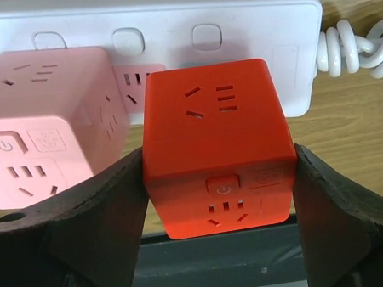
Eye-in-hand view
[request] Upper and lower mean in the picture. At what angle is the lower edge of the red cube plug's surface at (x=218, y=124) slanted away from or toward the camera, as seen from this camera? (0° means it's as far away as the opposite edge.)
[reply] Toward by 39 deg
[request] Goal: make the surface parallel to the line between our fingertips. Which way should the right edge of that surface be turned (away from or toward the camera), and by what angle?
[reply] Turn it away from the camera by 1 deg
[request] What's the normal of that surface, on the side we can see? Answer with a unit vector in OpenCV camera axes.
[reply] (-0.12, -0.58, -0.80)
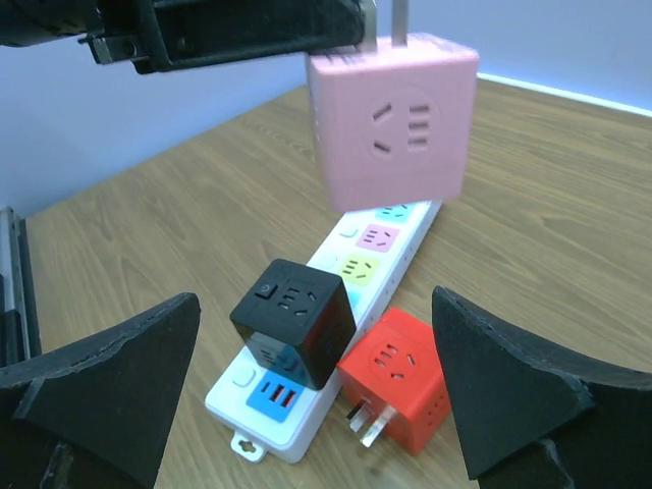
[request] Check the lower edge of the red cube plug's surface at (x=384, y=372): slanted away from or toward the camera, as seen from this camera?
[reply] Toward
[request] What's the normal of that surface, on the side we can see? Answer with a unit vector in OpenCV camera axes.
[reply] (-0.21, -0.73, -0.66)
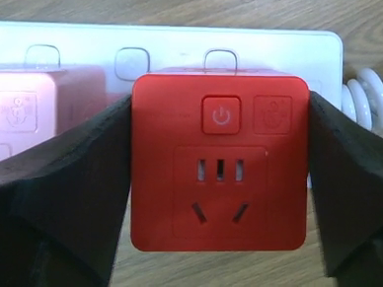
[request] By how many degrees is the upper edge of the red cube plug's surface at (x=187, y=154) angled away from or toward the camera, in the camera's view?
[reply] Toward by 13 deg
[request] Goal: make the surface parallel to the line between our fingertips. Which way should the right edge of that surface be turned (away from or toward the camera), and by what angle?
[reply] Turn it toward the camera by 3 deg
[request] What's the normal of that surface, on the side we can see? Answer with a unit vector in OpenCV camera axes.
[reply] (-0.06, 0.19, -0.98)
